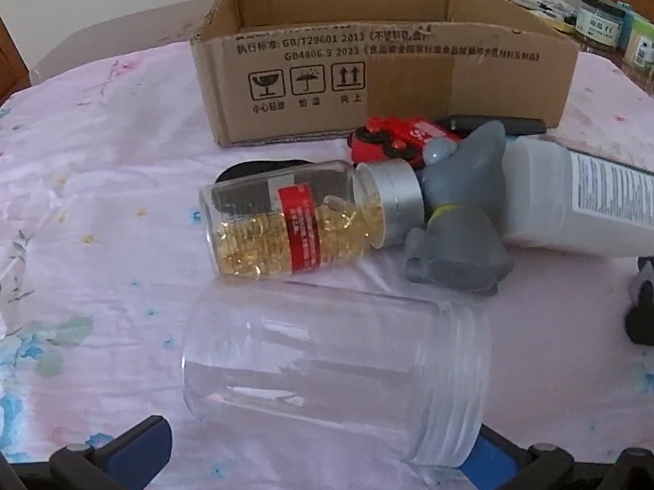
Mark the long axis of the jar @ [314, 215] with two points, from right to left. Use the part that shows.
[422, 195] and [207, 240]
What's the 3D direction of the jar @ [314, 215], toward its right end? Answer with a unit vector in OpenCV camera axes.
(0.95, -0.22, 0.21)
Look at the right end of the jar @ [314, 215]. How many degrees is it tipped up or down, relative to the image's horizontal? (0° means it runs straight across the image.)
up by 12°
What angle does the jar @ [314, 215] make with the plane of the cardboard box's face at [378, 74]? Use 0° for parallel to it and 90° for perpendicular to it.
10°
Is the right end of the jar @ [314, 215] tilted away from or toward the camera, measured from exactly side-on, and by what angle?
away by 12°
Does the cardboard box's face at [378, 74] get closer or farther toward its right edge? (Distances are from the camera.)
farther
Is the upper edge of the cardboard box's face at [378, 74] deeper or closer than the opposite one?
closer
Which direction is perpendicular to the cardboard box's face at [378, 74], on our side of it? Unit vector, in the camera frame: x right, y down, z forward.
(0.14, 0.71, -0.69)
